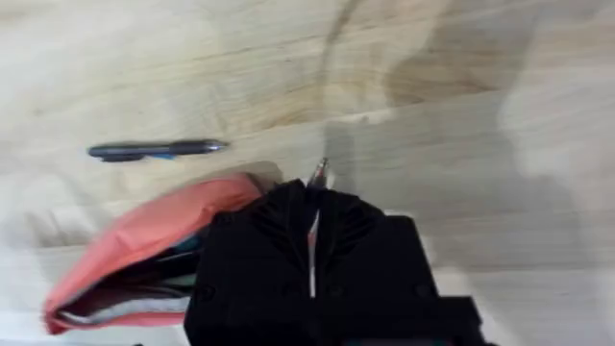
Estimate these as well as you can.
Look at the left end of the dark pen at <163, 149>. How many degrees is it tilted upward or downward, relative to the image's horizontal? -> 4° down.
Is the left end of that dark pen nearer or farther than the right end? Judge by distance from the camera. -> Farther.
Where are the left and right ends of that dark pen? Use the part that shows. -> <89, 155> and <228, 144>
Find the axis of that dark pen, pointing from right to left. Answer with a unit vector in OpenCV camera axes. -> x=-0.95, y=0.04, z=0.32
